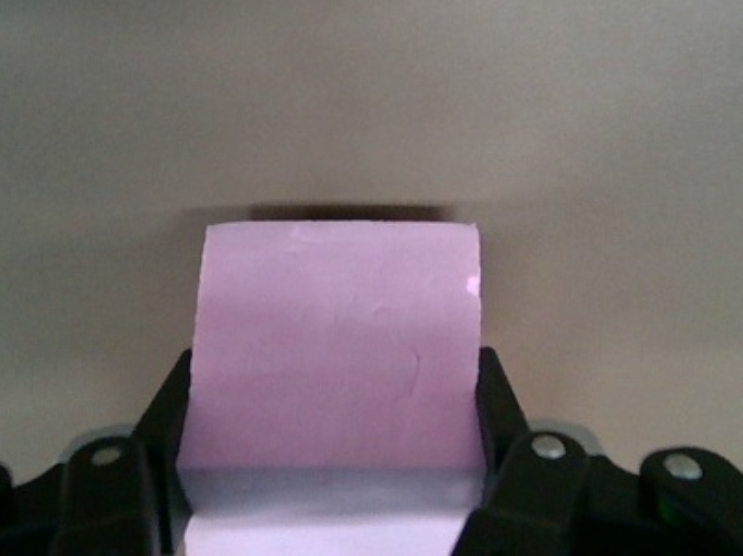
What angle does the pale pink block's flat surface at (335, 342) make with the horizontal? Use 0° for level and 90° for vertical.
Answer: 53 deg
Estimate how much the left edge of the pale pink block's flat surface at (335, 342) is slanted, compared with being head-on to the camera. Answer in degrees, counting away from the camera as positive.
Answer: 3
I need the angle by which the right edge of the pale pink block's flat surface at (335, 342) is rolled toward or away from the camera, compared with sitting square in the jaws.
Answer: 1 deg away from the camera
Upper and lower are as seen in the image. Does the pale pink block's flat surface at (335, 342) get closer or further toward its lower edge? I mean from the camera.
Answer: closer
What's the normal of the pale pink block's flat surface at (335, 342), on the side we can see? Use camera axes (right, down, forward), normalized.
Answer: [-0.01, -0.26, -0.97]
